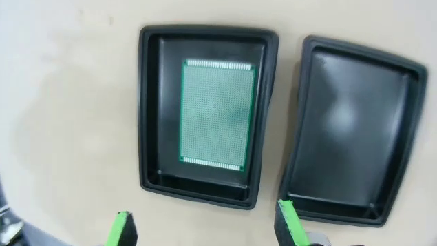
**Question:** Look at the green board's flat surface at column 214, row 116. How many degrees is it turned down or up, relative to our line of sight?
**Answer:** 12 degrees down

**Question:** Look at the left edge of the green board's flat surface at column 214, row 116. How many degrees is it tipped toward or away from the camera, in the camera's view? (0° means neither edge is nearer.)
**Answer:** 13 degrees away

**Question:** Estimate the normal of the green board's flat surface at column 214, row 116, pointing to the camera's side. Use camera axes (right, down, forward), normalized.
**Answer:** (-0.21, 0.22, -0.95)

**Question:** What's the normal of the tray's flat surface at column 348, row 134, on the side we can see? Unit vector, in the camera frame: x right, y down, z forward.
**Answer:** (-0.22, 0.21, -0.95)

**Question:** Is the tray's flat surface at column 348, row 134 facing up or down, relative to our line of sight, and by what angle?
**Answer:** 15 degrees down

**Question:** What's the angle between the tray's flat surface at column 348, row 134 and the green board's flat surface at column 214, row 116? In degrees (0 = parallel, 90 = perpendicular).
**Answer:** 1 degree

